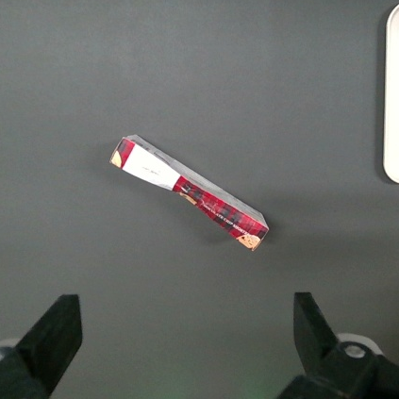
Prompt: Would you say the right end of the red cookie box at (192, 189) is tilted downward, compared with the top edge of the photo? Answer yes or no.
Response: yes

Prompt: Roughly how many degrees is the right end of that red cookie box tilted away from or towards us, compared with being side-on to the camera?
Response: 3 degrees away

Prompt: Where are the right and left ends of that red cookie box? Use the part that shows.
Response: (265, 235) and (119, 142)

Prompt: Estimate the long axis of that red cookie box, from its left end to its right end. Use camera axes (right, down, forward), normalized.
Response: (0.84, 0.54, 0.09)

